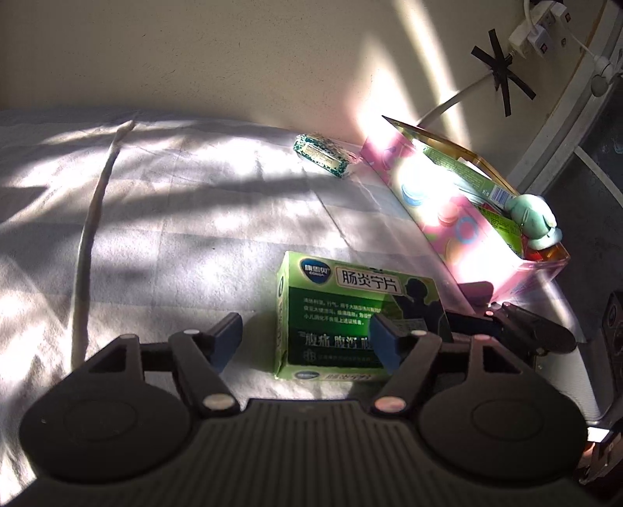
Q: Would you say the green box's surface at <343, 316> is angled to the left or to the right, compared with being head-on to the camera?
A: right
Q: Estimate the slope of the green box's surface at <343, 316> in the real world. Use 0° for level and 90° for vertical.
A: 5°
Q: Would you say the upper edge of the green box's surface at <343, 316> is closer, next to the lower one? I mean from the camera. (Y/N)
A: N
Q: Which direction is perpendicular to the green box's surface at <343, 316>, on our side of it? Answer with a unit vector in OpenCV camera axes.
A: x=0.33, y=-0.60, z=-0.73
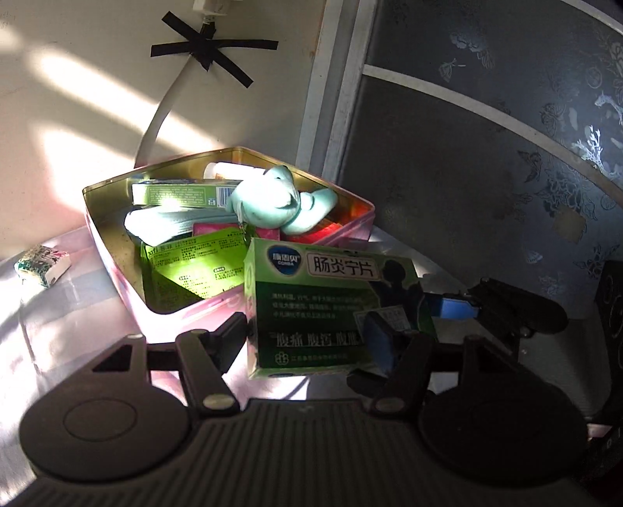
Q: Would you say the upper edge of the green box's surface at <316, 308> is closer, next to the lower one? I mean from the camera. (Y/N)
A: N
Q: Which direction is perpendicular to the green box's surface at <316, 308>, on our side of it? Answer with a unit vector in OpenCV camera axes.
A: x=0.39, y=-0.48, z=-0.78
